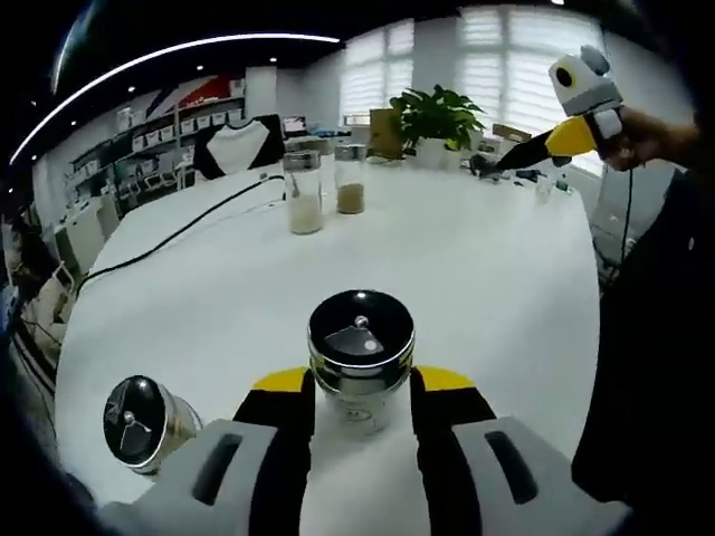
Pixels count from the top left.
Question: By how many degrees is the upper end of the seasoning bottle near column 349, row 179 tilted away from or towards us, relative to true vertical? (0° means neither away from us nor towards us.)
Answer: 1 degree towards

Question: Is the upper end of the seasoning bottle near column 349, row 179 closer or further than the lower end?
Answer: Closer

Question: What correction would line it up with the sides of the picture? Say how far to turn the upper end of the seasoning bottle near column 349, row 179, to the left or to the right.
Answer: Turn it 1 degree right

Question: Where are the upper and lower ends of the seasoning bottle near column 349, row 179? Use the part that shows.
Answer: column 349, row 144 and column 350, row 213

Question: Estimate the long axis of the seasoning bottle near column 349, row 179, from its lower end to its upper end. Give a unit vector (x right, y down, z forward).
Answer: [-0.02, -0.81, -0.58]

